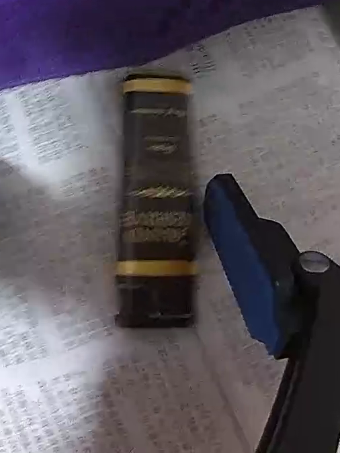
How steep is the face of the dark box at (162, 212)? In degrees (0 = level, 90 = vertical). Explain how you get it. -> Normal (right, down, forward): [0.20, -0.07, -0.98]
Up: [0.17, -0.10, -0.98]
Result: 3 degrees
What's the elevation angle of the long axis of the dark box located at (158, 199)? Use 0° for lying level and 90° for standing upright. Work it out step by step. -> Ends: upper (154, 69); lower (157, 328)
Axis, lower to upper (right, down, forward): [-0.02, -1.00, 0.06]
Up: [0.17, -0.10, -0.98]
Result: 2 degrees
